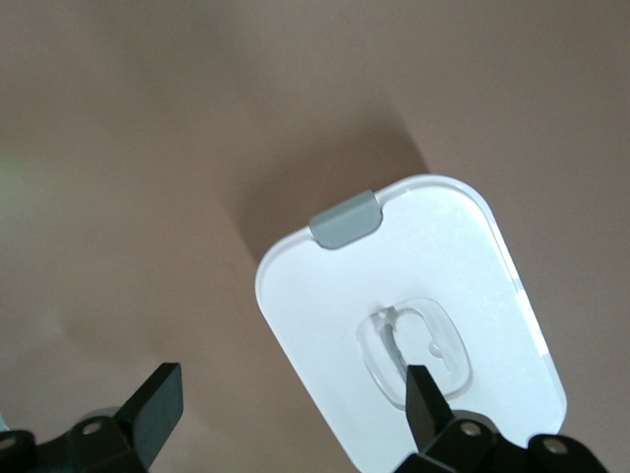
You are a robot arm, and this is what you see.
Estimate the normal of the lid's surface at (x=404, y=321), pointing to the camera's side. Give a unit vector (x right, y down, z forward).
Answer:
[-0.09, 0.29, -0.95]
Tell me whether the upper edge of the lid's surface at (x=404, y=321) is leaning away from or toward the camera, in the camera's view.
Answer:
Toward the camera
